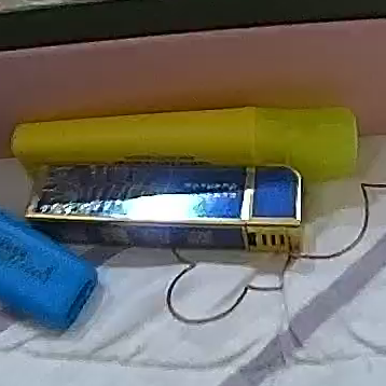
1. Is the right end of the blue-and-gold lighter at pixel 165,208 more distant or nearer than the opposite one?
Nearer
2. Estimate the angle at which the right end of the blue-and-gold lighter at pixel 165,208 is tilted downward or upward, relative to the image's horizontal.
0 degrees
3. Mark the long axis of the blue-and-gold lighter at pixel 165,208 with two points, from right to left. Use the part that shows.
304,207 and 25,205
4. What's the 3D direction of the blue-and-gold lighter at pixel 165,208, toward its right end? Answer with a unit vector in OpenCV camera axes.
x=0.98, y=0.00, z=-0.19
